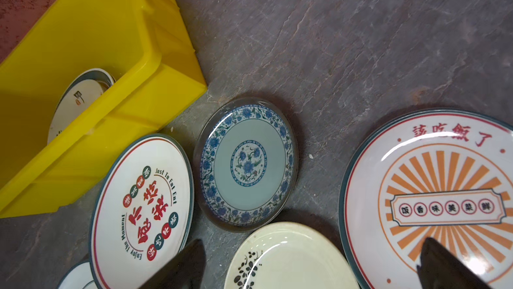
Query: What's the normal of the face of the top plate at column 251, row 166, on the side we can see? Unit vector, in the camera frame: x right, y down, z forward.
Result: (-0.55, -0.15, -0.82)
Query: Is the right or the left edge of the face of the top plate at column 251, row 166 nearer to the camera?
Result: right
